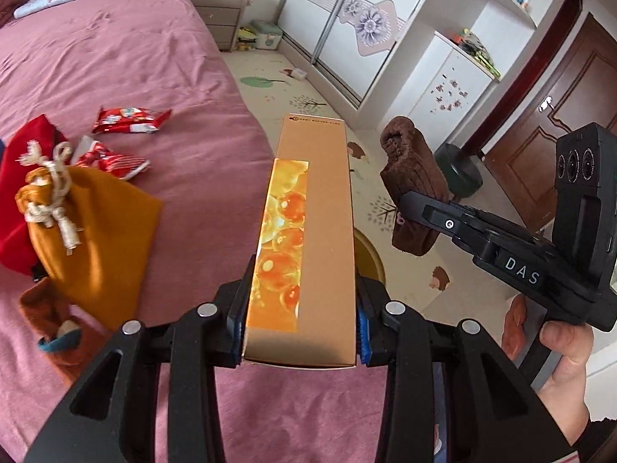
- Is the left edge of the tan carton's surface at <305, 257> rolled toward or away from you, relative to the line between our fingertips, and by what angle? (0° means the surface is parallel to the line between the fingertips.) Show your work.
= Normal (right, down, forward): x=0.11, y=-0.52, z=-0.84
Line between the fingertips: x=1.00, y=0.00, z=0.04
Result: toward me by 4°
